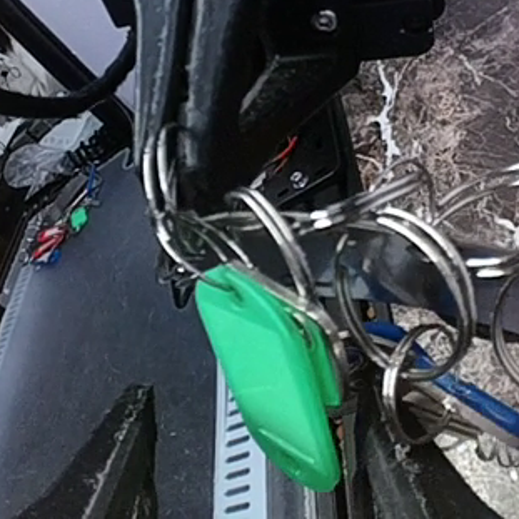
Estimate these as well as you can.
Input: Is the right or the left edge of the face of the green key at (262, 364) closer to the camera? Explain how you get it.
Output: Normal (right, down, forward): [-0.74, 0.35, -0.58]
Result: Right.
